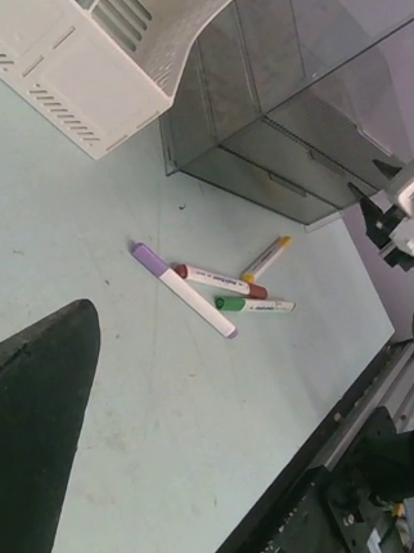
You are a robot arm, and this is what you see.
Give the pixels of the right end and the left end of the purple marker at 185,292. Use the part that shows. 235,337 and 134,246
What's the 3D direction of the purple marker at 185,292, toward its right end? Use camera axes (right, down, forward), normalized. x=0.66, y=0.62, z=0.43
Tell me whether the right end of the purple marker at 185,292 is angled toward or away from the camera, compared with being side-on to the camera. away
